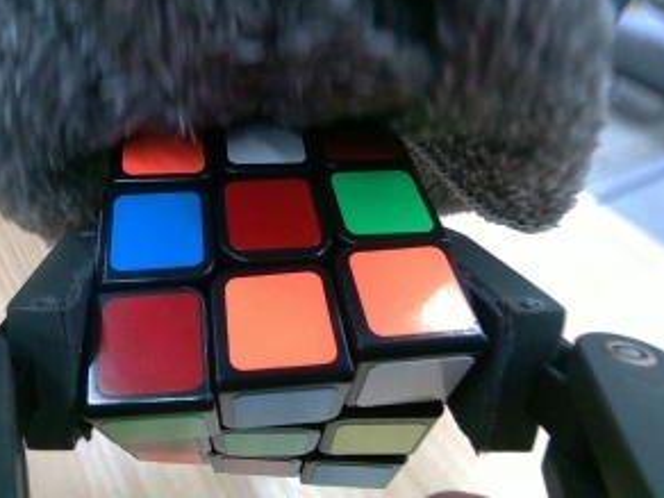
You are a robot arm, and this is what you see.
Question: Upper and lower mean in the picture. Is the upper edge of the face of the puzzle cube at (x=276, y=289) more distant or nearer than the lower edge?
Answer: more distant

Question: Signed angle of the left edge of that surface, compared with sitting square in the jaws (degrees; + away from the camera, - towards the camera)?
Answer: 4

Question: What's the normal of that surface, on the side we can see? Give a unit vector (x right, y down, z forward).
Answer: (0.13, -0.50, -0.86)

